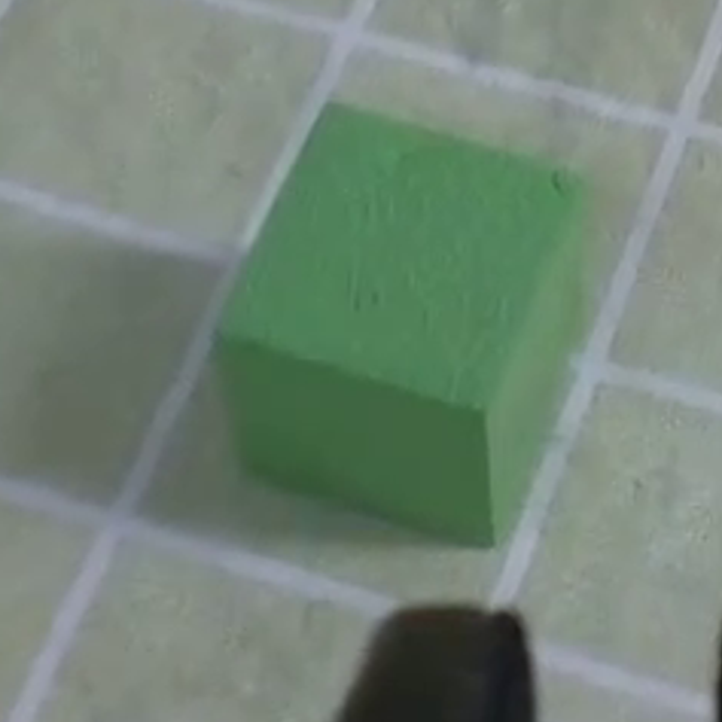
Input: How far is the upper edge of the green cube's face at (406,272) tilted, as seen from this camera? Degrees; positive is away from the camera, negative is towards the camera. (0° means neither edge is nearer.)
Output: 33
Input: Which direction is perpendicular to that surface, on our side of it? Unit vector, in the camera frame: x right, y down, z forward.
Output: (-0.04, -0.51, -0.86)
